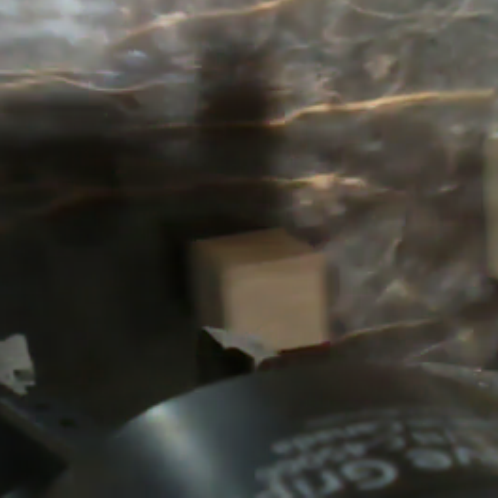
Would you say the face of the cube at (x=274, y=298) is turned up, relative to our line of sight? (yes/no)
no
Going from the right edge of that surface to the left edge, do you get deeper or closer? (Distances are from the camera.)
closer
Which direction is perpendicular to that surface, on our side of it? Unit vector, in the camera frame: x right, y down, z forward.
x=0.37, y=0.27, z=-0.89
